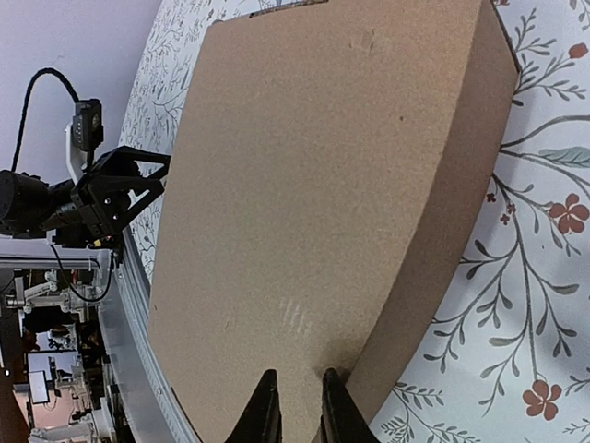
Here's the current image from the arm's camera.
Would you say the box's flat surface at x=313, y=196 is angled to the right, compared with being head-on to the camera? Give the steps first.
Normal (right, down, forward): (-0.72, -0.04, -0.70)
Result: Nope.
